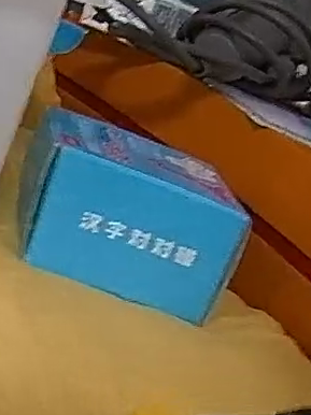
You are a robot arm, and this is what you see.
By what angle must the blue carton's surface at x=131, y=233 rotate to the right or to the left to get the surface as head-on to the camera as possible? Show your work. Normal (right, down, forward): [0.20, 0.27, -0.94]
Result: turn it 10° to the left
